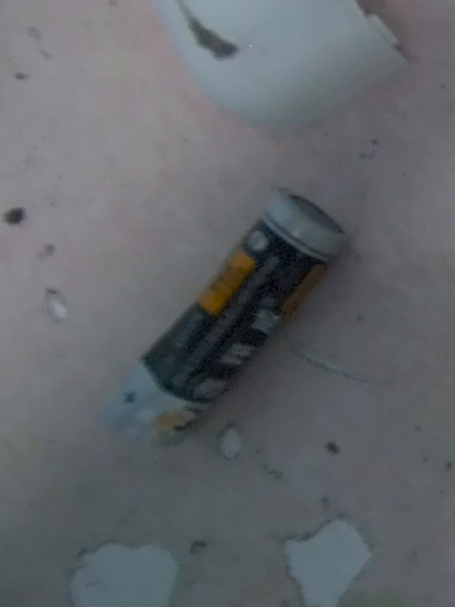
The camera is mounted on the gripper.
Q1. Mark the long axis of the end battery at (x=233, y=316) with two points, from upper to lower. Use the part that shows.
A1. (x=322, y=209) and (x=133, y=436)

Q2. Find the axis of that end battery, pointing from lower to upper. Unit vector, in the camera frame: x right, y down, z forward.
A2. (0.51, -0.76, -0.40)

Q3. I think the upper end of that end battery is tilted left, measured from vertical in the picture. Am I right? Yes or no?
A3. No.

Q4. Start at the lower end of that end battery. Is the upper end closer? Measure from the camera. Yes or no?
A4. Yes.

